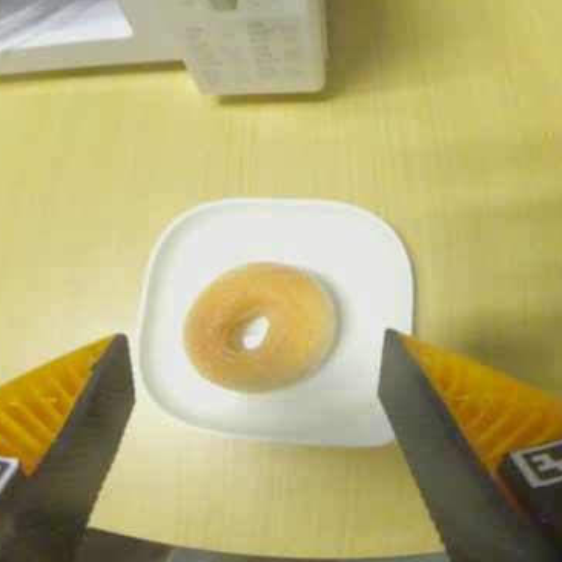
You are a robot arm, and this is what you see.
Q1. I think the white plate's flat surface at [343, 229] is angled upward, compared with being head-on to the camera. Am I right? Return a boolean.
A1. True

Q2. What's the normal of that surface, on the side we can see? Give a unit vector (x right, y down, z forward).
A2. (-0.11, -0.14, -0.98)

